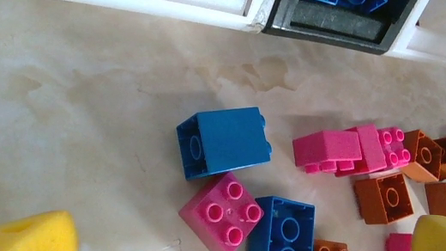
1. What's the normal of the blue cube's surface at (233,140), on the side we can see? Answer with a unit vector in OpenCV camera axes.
(0.45, -0.24, -0.86)
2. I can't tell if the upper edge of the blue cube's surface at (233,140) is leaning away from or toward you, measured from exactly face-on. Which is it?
away from me
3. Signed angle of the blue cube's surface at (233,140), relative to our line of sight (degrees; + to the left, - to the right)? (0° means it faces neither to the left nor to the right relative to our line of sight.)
-29
